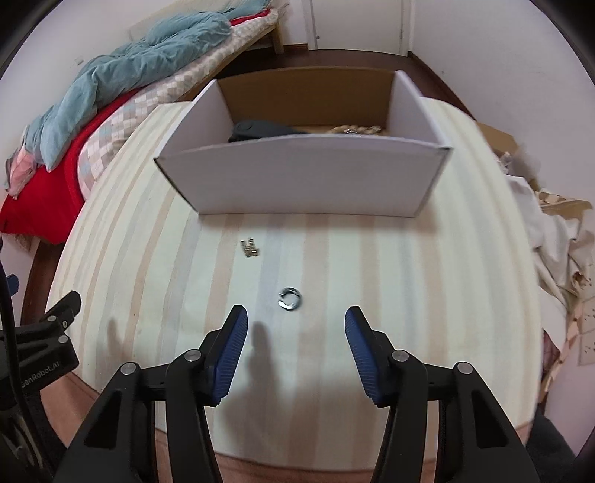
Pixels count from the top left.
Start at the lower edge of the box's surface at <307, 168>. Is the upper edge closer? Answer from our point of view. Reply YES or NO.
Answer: YES
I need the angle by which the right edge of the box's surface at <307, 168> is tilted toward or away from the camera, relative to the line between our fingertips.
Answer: 4 degrees toward
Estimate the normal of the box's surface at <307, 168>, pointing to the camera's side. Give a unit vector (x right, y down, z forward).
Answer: x=-0.08, y=0.89, z=-0.45
